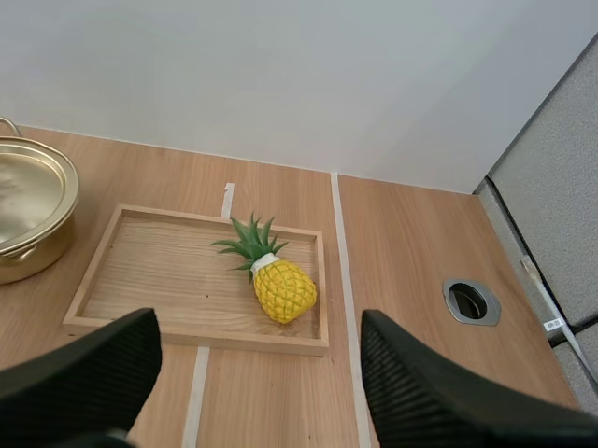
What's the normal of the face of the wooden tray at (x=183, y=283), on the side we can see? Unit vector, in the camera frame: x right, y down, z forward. [0.20, -0.65, -0.74]
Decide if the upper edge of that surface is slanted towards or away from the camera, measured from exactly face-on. Away from the camera.
